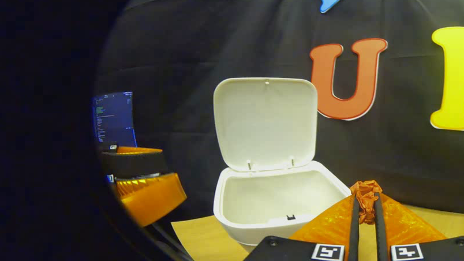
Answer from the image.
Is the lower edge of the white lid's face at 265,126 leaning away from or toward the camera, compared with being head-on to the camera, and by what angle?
17° away
